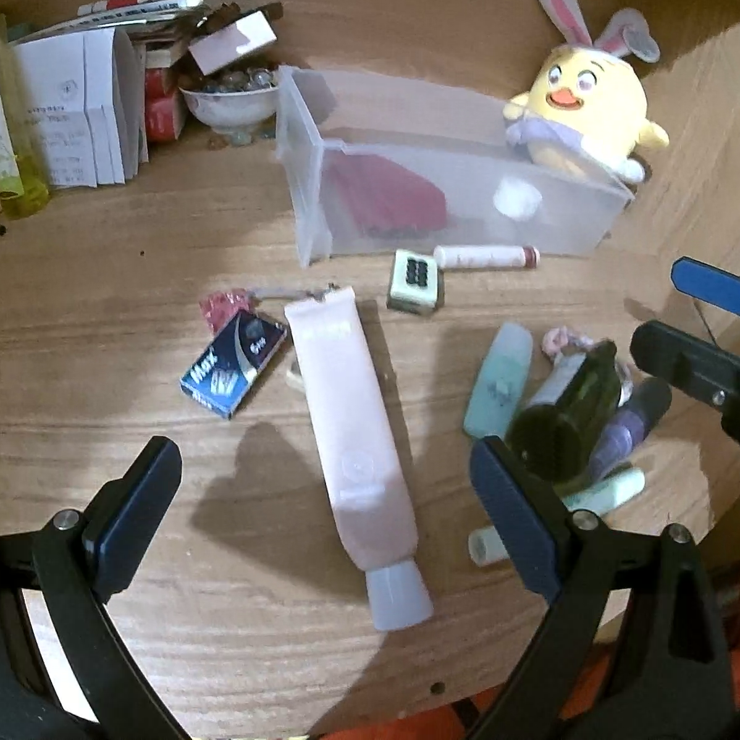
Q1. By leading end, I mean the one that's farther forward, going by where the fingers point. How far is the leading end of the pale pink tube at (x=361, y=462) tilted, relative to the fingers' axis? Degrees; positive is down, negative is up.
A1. -38

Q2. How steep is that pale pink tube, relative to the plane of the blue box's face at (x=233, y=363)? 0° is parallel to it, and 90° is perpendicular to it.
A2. 5°

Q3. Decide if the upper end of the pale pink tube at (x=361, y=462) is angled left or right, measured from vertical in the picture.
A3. left

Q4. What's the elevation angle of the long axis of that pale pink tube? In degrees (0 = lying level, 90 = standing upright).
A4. 1°

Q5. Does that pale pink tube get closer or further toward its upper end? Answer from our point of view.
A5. further

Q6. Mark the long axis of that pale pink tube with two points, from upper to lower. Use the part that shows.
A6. (x=318, y=294) and (x=403, y=628)

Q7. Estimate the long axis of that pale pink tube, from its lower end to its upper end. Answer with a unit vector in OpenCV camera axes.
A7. (-0.26, -0.83, 0.49)

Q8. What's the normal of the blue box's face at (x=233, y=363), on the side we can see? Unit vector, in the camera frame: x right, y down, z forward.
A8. (0.22, -0.46, -0.86)

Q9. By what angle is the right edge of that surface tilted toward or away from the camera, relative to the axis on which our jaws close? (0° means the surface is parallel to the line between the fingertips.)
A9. away by 6°

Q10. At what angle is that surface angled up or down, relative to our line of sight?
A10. up by 28°

